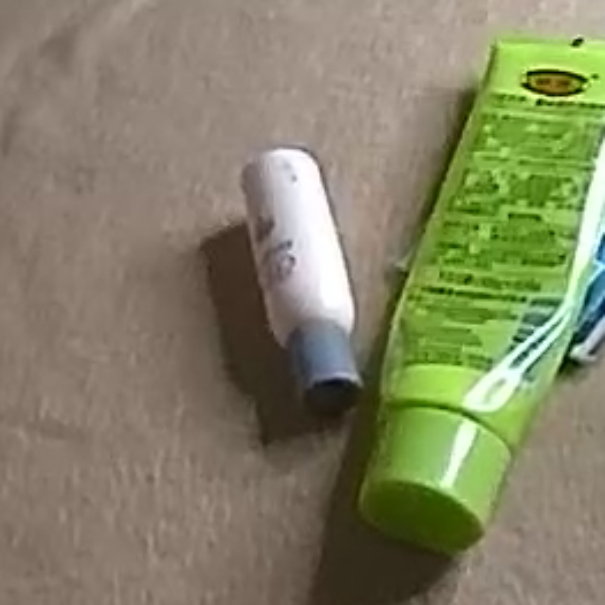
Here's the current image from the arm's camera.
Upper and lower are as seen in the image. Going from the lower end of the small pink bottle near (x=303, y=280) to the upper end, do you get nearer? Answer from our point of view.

No

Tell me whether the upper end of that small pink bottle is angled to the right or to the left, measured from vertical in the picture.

Left

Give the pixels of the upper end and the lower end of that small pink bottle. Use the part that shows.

(x=269, y=149) and (x=339, y=411)

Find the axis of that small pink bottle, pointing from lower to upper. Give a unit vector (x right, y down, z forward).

[-0.21, -0.79, 0.58]

